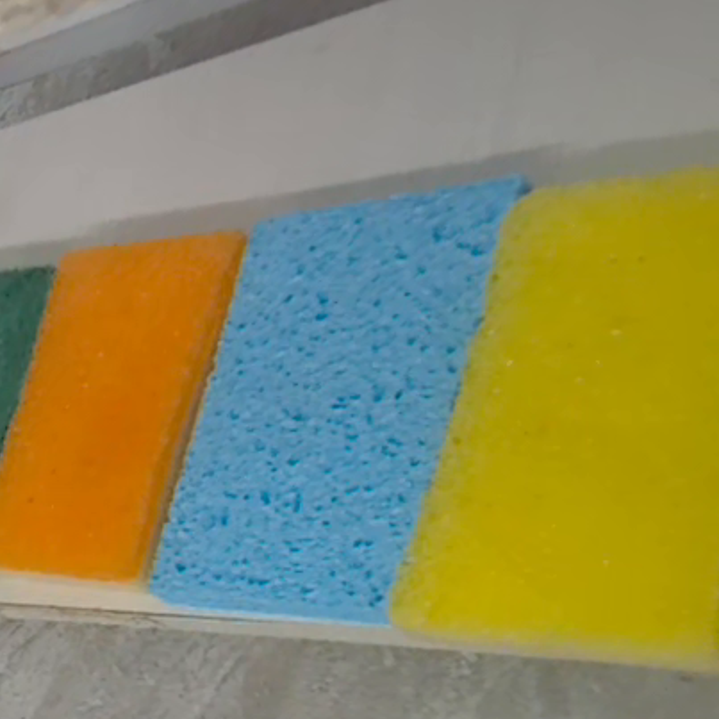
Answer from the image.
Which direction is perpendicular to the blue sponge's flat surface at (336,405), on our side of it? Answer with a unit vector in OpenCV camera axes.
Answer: (-0.41, -0.42, -0.81)
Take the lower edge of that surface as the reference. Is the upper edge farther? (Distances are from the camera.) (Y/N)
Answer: Y
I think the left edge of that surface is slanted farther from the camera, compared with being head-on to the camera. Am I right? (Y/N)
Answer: Y
